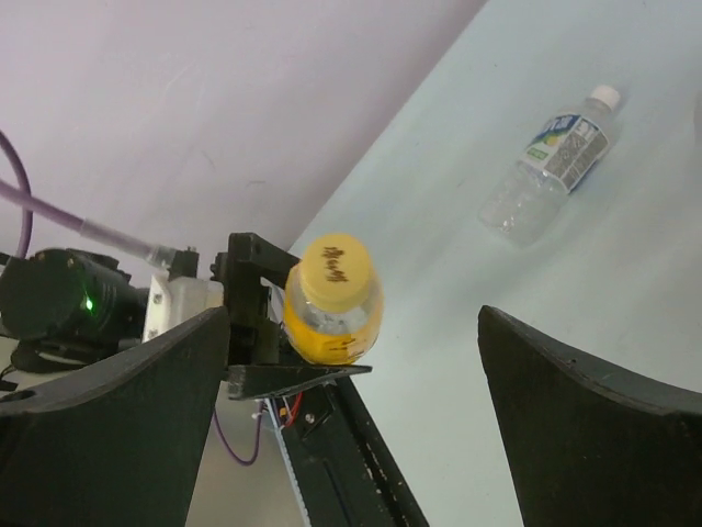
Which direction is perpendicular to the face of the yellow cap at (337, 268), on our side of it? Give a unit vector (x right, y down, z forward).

(-0.07, -0.30, -0.95)

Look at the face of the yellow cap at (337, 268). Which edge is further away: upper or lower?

upper

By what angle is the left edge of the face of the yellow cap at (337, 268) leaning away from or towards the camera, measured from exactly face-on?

away by 6 deg

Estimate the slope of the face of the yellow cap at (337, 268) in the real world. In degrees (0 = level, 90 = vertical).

40 deg

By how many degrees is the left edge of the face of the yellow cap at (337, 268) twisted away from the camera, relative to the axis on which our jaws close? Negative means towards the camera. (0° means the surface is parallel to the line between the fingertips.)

3

